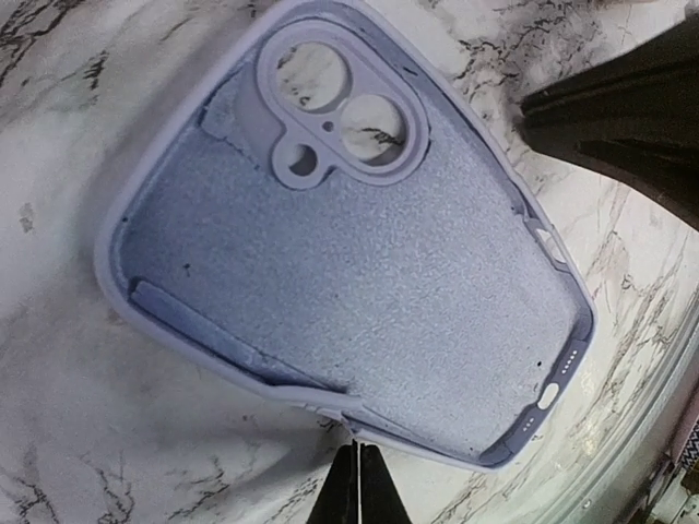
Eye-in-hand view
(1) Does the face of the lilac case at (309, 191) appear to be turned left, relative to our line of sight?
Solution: no
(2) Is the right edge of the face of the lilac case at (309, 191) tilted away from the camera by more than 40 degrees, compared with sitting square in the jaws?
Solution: no
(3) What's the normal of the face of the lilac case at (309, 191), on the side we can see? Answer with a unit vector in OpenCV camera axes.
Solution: x=0.41, y=0.20, z=-0.89
